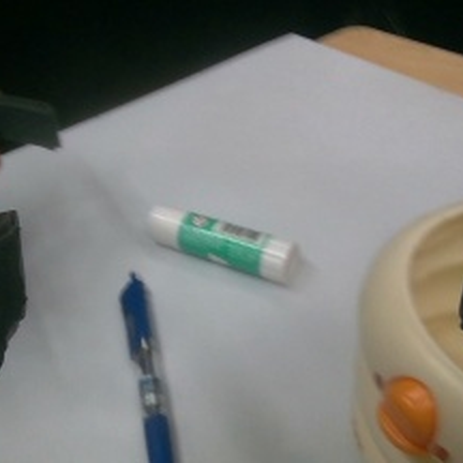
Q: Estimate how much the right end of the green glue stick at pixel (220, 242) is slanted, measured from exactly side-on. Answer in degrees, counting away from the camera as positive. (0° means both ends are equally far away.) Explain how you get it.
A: Ends: right (294, 265); left (148, 218)
Axis, left to right (right, down, forward): [0.87, 0.27, -0.41]
Result: -26
